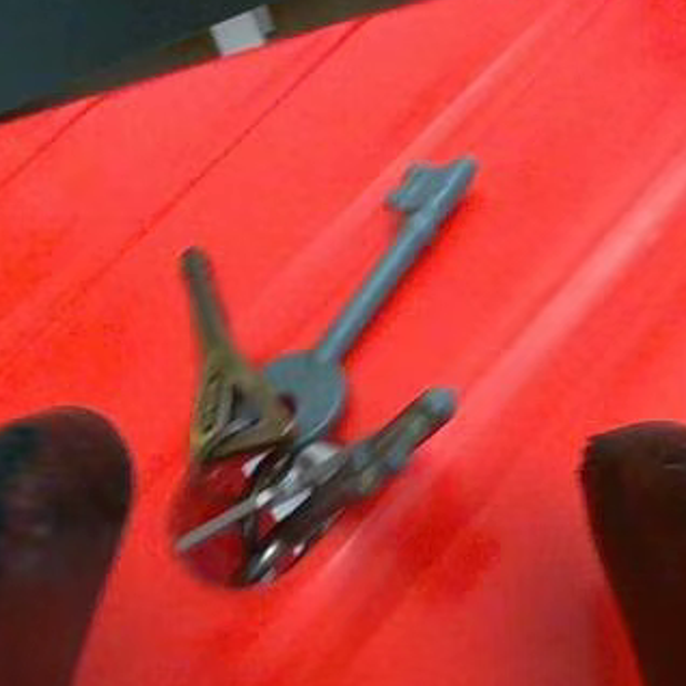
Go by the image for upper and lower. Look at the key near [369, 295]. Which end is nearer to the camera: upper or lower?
lower
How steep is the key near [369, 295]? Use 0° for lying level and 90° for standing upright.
2°
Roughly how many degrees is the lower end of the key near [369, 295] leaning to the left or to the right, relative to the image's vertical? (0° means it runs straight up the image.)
left by 33°
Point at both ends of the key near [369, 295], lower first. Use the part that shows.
[280, 430] and [461, 153]
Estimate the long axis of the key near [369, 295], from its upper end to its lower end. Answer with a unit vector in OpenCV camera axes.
(-0.49, 0.75, -0.44)
